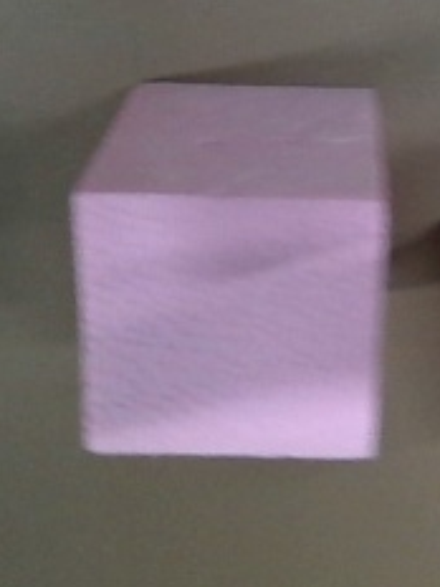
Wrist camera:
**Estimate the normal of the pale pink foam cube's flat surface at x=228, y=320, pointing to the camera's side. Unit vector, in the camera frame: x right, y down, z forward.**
x=-0.13, y=0.51, z=-0.85

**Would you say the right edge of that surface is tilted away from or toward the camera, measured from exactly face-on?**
toward

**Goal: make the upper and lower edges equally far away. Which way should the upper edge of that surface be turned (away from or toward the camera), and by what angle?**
turn it away from the camera by 32 deg

